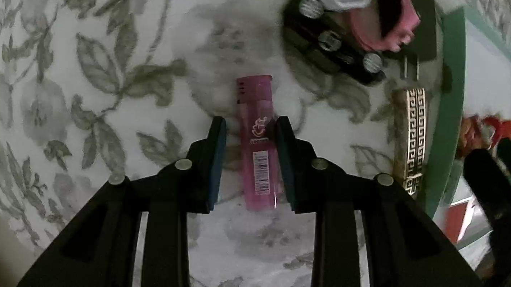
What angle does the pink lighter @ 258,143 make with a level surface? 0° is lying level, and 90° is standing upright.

1 degree

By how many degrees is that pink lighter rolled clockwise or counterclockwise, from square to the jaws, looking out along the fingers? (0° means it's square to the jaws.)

4 degrees CCW

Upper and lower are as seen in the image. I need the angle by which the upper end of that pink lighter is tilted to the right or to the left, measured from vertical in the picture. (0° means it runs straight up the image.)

3 degrees left

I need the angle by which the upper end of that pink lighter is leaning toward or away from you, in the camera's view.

13 degrees toward

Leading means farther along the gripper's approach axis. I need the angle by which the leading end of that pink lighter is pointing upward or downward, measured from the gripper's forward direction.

66 degrees up

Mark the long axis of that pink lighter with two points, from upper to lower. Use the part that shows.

254,75 and 262,210

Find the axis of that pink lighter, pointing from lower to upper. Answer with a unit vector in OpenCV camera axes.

[-0.06, -0.98, -0.20]

